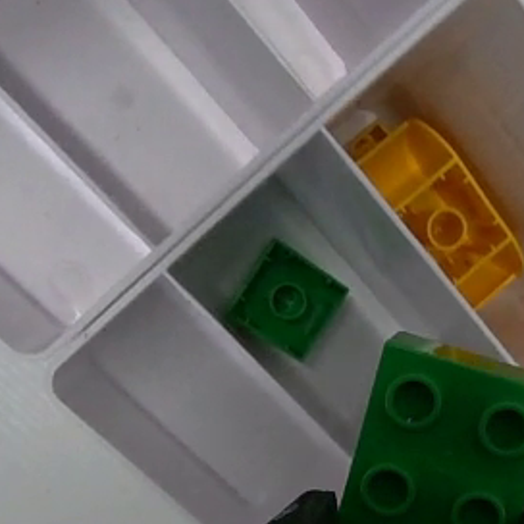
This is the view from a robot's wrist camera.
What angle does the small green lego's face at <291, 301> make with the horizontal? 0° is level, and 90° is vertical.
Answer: 4°
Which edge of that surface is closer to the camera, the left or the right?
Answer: left
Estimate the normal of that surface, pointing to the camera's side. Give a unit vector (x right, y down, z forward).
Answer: x=0.13, y=0.07, z=-0.99
